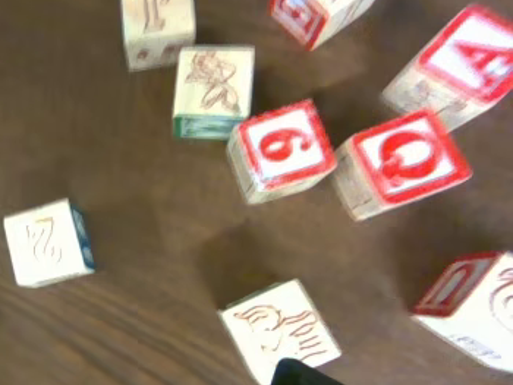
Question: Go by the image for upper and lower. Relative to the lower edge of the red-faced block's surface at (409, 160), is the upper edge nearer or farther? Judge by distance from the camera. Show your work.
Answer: Normal (right, down, forward): [-0.04, -0.23, -0.97]
Result: Farther.

